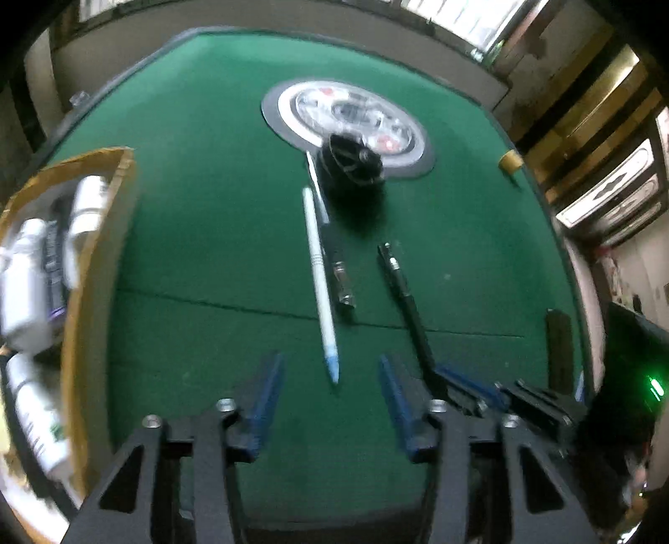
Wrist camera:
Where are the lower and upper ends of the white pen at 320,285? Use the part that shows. 335,383 and 306,187
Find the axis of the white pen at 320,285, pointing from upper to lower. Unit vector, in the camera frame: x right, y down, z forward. x=0.16, y=0.91, z=-0.39
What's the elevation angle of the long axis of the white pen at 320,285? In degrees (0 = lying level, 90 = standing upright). 1°
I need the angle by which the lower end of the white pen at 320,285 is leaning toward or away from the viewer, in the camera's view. 24° toward the viewer
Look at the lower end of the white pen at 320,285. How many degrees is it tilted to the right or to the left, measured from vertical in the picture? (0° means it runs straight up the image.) 9° to the right
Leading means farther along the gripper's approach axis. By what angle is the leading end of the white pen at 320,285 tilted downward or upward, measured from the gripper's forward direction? 55° upward
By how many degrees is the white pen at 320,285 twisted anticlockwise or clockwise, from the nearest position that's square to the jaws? 11° anticlockwise
